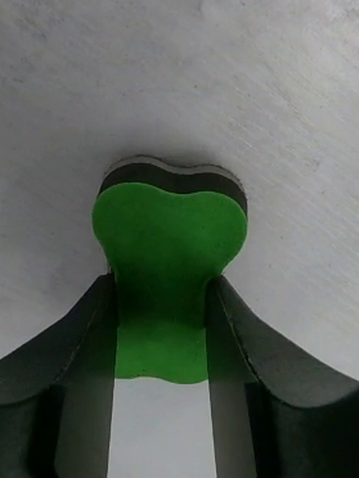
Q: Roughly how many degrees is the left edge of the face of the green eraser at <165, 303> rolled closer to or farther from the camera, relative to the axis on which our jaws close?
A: farther from the camera by 1°
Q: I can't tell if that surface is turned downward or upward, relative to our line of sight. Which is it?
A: downward
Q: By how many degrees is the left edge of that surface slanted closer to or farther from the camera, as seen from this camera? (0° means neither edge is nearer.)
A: farther from the camera by 2°
